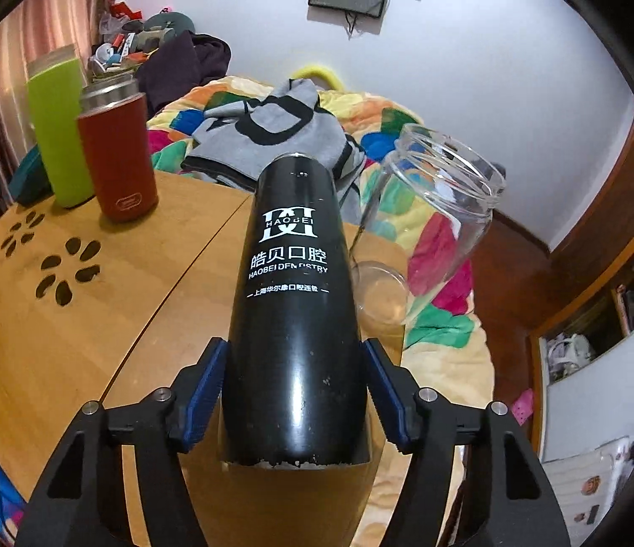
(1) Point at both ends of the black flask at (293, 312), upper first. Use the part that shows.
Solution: (300, 154) and (284, 468)
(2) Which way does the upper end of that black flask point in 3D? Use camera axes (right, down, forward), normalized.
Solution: [-0.01, -0.80, 0.60]
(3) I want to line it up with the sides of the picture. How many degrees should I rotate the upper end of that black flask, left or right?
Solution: Turn it 3° left
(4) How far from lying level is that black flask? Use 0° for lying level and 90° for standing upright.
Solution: 4°
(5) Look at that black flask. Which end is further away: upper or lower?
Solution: Upper
